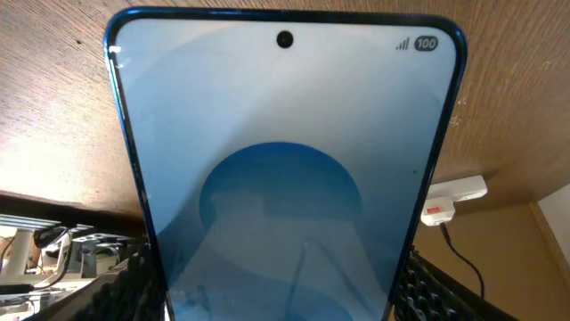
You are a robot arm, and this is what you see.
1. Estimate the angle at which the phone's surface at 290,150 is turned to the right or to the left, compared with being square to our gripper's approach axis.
1° to the left
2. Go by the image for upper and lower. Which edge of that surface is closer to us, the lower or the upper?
the upper edge
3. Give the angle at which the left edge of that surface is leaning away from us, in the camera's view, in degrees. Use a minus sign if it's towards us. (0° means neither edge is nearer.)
0
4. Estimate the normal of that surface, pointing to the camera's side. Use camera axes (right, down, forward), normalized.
[-0.02, 0.41, -0.91]
